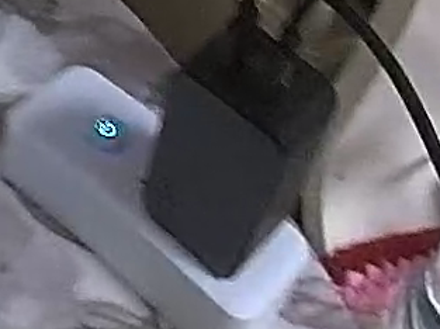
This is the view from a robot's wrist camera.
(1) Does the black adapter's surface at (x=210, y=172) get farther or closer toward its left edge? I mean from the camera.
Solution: Farther
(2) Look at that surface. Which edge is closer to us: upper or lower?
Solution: The upper edge
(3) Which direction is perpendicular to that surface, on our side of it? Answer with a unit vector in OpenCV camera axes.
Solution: (-0.56, 0.50, -0.66)
